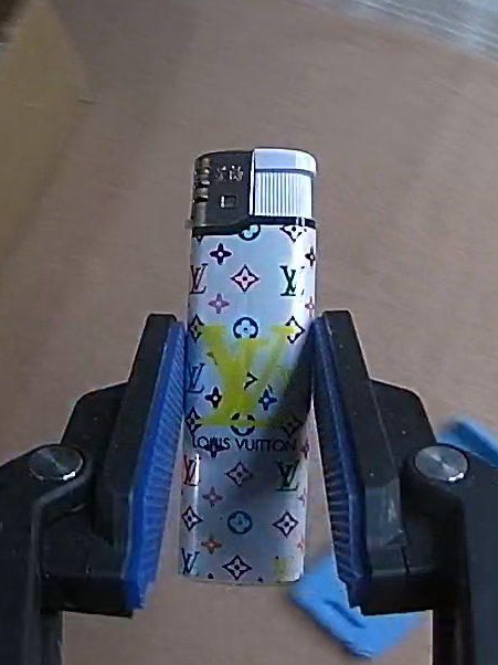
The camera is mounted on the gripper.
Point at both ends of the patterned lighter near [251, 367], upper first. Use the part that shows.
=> [258, 149] and [244, 583]
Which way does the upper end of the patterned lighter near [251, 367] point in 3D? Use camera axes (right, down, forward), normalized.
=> [0.03, -1.00, -0.04]
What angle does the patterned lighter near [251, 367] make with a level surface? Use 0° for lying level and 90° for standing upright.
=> 17 degrees
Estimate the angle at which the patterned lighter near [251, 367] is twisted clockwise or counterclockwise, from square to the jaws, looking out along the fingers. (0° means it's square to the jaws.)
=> 2 degrees CW
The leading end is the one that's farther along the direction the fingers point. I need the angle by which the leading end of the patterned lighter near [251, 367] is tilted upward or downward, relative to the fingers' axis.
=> 63 degrees up
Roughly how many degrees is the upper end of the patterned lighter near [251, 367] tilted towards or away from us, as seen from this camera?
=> 6 degrees towards
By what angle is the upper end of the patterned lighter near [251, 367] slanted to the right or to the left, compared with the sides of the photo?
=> 2 degrees right
